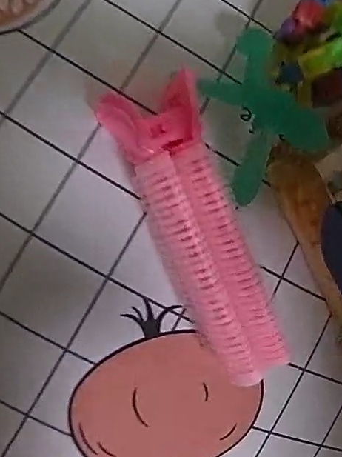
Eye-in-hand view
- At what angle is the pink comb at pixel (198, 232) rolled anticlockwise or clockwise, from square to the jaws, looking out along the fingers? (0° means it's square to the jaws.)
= Anticlockwise by 25 deg.
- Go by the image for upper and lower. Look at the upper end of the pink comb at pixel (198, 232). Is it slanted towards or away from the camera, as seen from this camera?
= Towards the camera.
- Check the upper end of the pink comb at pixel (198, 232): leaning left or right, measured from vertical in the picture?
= Left.
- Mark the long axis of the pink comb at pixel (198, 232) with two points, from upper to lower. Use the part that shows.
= (136, 82) and (261, 380)
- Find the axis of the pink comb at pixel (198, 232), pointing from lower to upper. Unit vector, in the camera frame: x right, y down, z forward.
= (-0.38, -0.92, -0.12)
